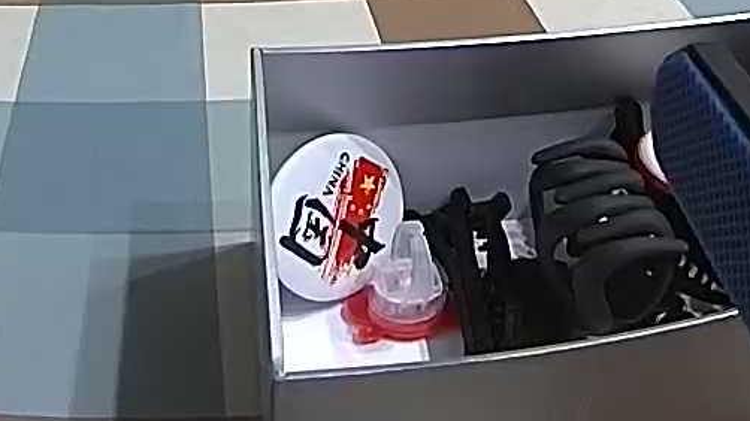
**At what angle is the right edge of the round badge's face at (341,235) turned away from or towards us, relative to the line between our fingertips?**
30 deg away from us.

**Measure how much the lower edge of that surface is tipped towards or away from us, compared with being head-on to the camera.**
6 deg away from us.

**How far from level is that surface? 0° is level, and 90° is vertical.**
57 deg.

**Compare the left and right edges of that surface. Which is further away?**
The right edge.

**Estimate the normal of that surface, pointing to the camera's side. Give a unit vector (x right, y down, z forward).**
x=0.62, y=0.05, z=-0.79

